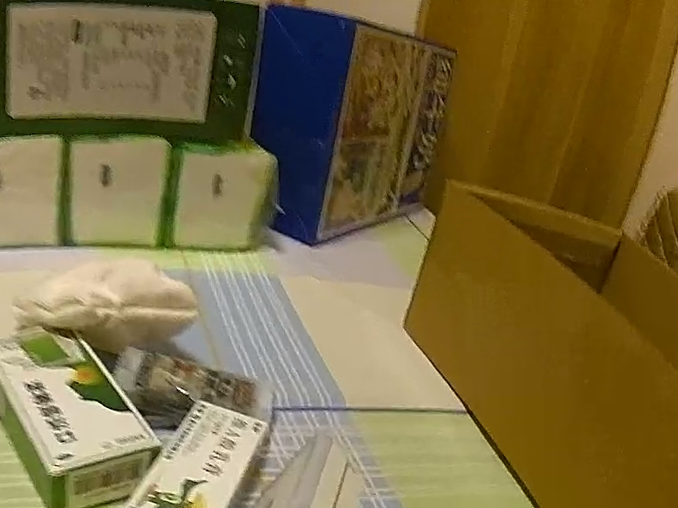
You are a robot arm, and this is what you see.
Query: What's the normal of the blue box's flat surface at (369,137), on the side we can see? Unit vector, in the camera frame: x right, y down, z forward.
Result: (0.84, 0.37, -0.39)
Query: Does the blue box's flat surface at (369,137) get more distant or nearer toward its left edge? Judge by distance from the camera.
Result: nearer
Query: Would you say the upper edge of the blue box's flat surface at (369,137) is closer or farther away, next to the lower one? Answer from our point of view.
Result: closer
